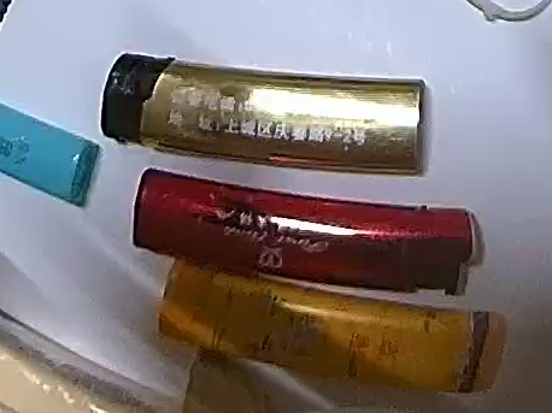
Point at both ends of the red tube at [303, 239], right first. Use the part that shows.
[475, 254] and [135, 204]
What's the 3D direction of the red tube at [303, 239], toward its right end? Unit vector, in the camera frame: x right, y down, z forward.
x=0.97, y=0.17, z=-0.19
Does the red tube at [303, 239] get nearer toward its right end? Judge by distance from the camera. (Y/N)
Y
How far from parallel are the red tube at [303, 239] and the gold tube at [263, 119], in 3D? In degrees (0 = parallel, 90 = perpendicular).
2°.
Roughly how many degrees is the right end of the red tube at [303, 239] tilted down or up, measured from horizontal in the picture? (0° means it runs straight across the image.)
Down by 8°.
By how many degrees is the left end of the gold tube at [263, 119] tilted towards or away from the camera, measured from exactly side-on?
Away by 13°.
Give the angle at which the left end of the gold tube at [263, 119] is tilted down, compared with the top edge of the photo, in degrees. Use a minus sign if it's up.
-7
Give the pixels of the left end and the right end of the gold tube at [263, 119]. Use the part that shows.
[104, 93] and [424, 132]
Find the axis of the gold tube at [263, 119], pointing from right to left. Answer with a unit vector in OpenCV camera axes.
x=-0.97, y=-0.14, z=0.19
